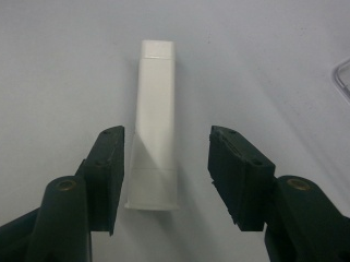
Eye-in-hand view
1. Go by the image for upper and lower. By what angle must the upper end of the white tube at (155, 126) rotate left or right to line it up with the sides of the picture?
Turn it 2 deg left.
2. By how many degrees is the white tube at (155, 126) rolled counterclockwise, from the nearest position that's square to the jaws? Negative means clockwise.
-3
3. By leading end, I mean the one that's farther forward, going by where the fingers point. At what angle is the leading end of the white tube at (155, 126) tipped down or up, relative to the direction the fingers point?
55 deg up.
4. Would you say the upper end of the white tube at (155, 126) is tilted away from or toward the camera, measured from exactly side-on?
Away from the camera.
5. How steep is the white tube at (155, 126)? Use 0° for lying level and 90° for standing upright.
4 deg.
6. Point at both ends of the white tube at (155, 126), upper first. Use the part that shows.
(158, 41) and (151, 209)
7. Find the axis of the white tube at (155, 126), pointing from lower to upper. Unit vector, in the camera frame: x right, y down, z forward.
x=0.01, y=-0.96, z=0.29
